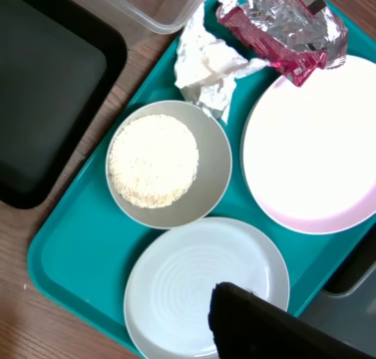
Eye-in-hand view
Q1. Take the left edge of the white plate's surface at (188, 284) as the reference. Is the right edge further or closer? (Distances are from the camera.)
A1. further

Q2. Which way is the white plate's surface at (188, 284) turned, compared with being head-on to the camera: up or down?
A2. down

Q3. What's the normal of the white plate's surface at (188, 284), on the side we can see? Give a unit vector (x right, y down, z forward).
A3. [0.41, 0.15, -0.90]

